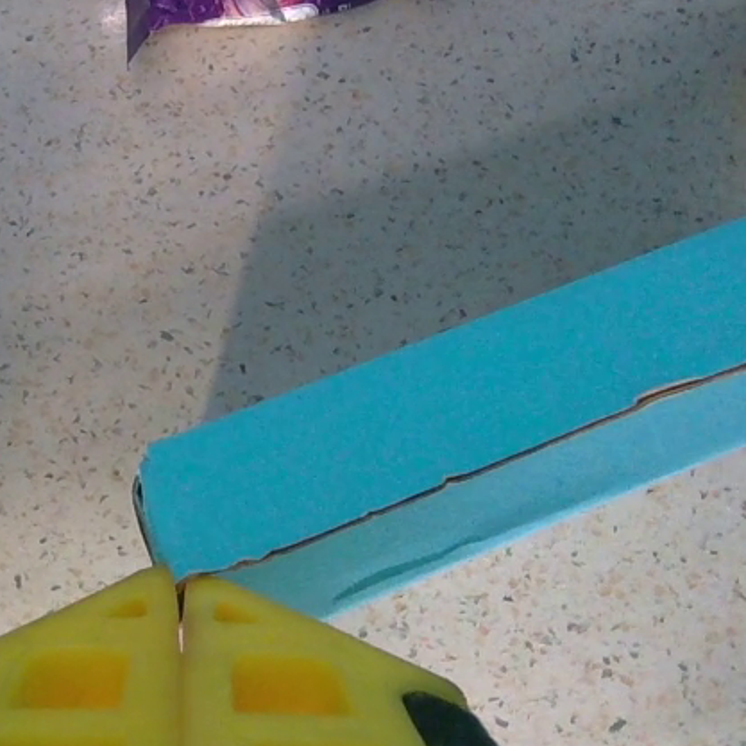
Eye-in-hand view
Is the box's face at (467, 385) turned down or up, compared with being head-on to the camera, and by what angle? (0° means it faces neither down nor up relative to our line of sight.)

up by 37°

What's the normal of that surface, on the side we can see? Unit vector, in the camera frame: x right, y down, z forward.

[0.05, -0.60, -0.80]

